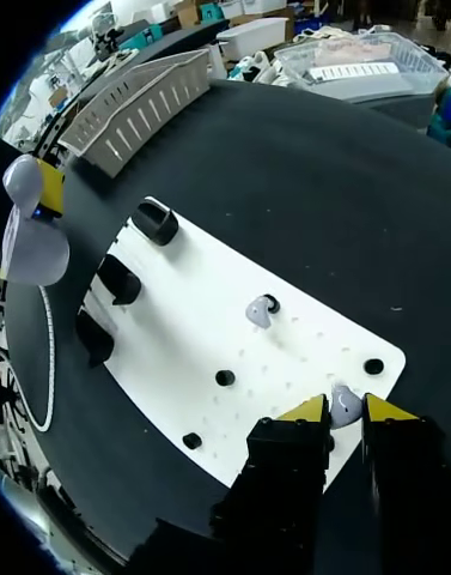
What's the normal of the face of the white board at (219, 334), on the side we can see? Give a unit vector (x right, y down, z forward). [-0.40, -0.29, -0.87]
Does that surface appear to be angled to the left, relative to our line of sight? yes
